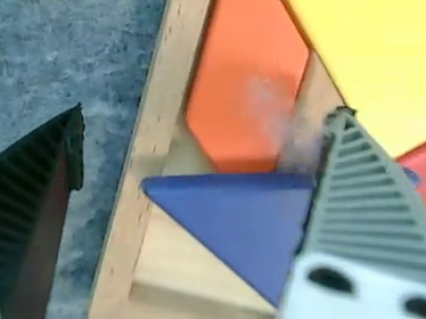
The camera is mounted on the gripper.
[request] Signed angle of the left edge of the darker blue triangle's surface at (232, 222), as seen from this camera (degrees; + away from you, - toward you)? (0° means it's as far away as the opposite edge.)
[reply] -11
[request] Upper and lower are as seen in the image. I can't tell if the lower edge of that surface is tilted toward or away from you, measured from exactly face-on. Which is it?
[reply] away
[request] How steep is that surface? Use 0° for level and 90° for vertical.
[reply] 3 deg
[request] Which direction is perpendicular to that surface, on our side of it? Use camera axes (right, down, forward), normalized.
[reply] (0.14, 0.38, -0.91)
